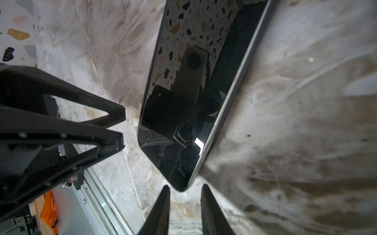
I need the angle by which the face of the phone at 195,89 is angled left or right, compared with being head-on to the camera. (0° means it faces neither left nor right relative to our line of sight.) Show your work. Normal (right, down, forward): x=-0.54, y=0.05, z=-0.84
Result: 30° left
